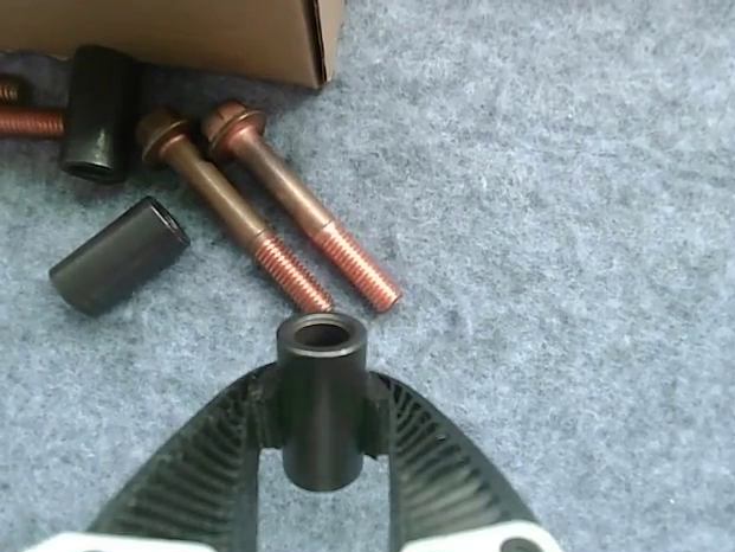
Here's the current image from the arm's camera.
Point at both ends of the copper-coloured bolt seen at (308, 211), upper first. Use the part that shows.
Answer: (218, 108) and (391, 306)
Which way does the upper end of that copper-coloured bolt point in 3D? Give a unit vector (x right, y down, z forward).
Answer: [-0.66, -0.75, 0.03]
